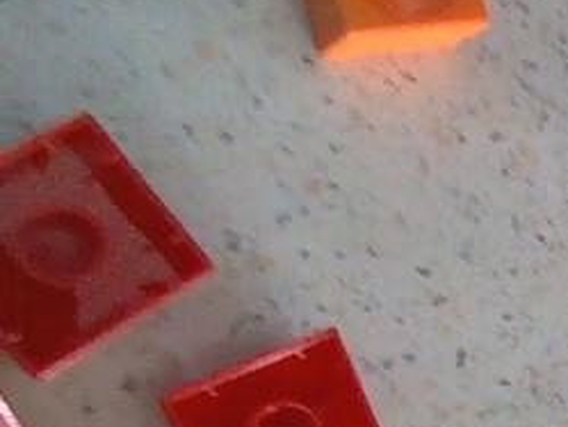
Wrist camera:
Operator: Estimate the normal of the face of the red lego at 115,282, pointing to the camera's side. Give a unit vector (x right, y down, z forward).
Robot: x=0.23, y=-0.12, z=-0.97
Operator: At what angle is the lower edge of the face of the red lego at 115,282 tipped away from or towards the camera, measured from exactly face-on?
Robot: 3 degrees towards
